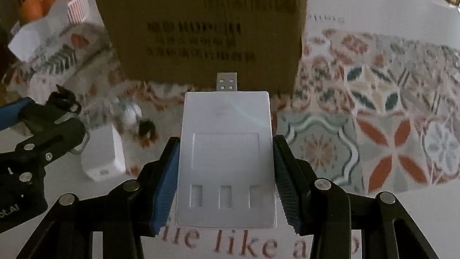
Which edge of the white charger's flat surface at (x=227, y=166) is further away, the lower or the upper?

upper

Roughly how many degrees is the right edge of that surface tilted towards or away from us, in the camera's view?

towards by 3°

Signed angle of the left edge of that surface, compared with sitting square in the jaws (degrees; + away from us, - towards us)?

4

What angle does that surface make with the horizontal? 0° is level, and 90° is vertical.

15°

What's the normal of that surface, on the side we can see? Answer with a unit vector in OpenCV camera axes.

(-0.04, -0.31, -0.95)

